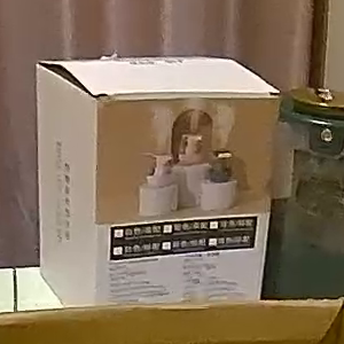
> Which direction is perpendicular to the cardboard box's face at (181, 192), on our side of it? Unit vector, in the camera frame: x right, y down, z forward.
[0.40, 0.29, -0.87]
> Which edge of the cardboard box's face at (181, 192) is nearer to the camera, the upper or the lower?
Upper
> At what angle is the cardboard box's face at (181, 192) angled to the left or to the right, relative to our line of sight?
Right by 25°
